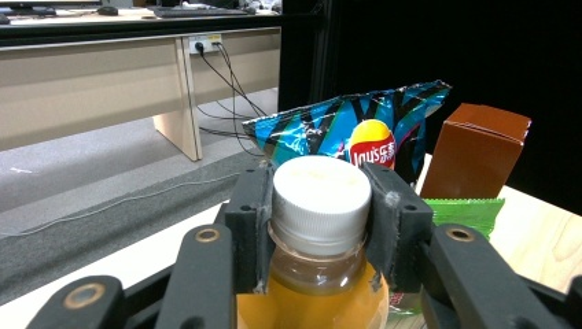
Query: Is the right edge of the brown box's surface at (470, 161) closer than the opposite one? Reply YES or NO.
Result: YES
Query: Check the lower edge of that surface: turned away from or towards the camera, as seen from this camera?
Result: Away.
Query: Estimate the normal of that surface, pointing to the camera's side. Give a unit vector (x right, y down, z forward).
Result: x=-0.61, y=0.42, z=-0.67
